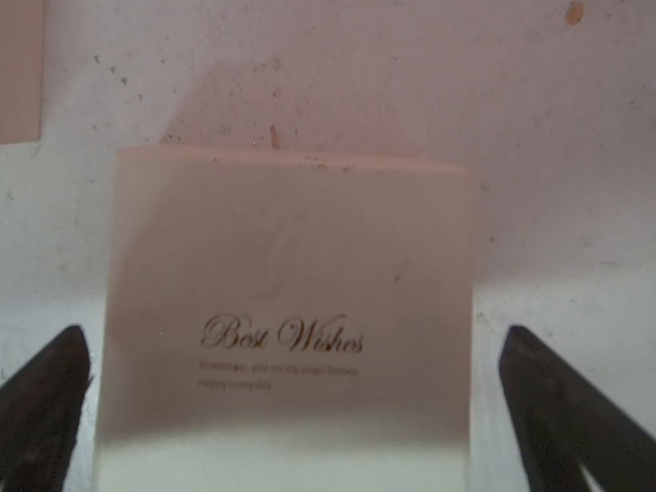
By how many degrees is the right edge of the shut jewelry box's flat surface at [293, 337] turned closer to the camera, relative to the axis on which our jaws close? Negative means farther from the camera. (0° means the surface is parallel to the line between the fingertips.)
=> -2
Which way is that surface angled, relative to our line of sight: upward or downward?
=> Down
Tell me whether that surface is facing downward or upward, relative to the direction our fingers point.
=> Up
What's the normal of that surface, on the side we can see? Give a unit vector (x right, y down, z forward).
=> x=0.10, y=0.20, z=-0.97
